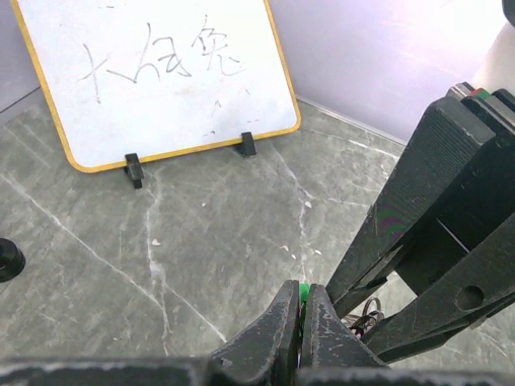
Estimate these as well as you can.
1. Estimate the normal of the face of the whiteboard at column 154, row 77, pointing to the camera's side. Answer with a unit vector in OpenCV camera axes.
x=0.31, y=-0.14, z=-0.94
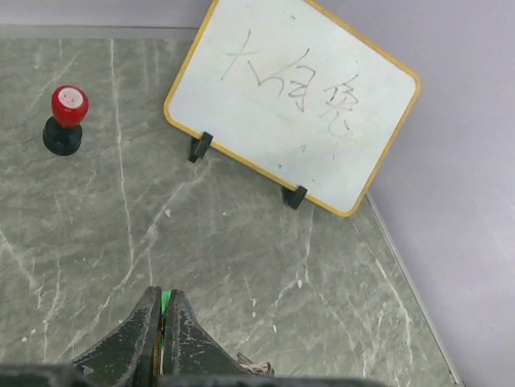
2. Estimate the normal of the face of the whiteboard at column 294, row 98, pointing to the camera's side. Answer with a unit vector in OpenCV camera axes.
x=0.35, y=0.08, z=-0.93
